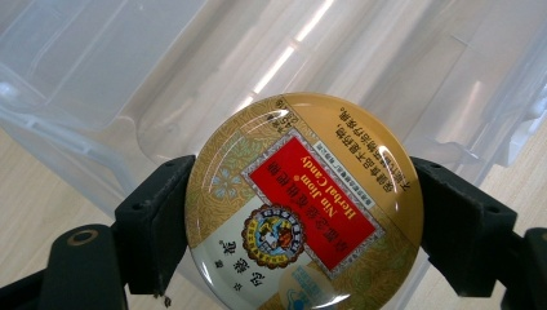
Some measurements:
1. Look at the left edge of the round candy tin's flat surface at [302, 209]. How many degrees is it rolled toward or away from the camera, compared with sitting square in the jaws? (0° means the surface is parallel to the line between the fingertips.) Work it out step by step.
Normal (right, down, forward): (-0.01, -0.06, -1.00)
Line between the fingertips: (1.00, 0.00, 0.00)
Result: 0 degrees
